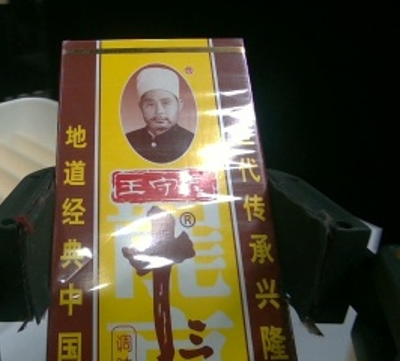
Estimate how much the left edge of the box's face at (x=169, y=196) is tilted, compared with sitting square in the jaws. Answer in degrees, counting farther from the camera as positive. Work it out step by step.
Normal (right, down, forward): [0.24, -0.32, -0.91]
Line between the fingertips: [0.98, 0.00, 0.21]
Result: -3
